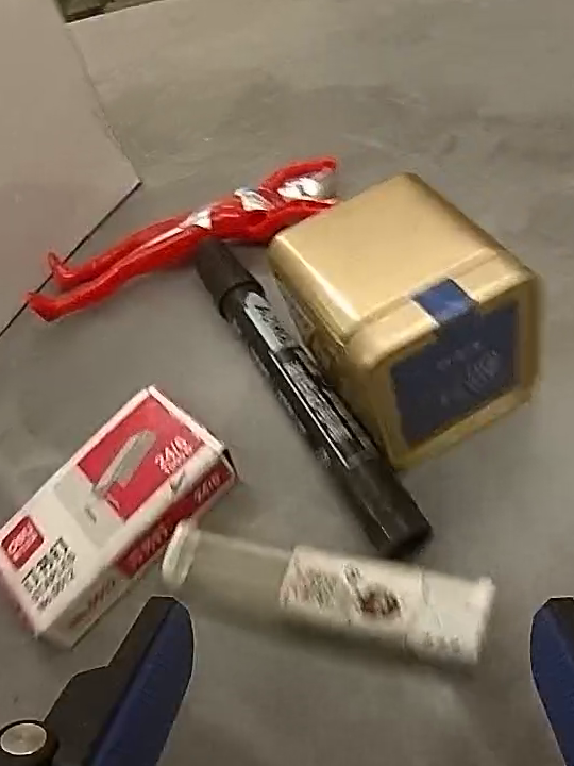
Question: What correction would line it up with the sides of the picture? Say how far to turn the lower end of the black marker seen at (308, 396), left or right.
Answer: turn it 35° left

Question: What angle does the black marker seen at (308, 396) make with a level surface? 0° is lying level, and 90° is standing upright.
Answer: 0°

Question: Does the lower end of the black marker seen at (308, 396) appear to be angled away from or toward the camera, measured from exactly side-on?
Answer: toward

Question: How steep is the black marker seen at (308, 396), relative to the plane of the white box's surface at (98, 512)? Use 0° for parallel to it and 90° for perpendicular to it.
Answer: 4°

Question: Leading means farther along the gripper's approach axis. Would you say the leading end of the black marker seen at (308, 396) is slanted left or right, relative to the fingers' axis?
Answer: left

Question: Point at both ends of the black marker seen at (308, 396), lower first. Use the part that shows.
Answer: (417, 549) and (200, 243)

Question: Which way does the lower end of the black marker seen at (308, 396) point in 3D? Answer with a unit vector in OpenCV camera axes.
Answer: [0.44, 0.63, -0.64]

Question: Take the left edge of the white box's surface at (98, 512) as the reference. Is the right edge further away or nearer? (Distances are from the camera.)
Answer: nearer

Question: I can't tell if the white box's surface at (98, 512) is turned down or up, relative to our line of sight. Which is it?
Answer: up

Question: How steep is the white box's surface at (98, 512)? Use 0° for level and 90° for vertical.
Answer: 5°

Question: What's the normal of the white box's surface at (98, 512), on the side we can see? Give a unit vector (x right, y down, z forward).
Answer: [-0.26, -0.52, -0.81]

